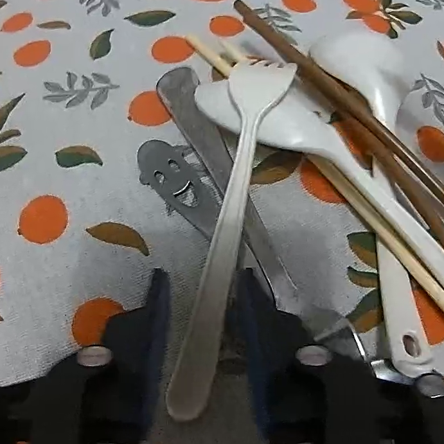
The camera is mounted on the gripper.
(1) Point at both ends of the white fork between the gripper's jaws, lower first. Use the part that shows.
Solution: <184, 422> and <262, 57>
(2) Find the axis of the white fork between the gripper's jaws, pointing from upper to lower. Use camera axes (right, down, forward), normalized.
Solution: [-0.21, 0.96, -0.19]
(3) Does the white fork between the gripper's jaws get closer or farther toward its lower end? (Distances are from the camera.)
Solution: closer
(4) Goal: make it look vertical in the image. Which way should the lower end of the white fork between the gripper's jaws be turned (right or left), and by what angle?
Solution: turn it 12° right
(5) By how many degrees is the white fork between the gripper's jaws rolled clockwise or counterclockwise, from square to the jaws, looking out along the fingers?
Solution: 14° clockwise
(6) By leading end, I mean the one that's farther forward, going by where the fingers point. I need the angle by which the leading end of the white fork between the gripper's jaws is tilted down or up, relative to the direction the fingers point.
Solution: 59° up
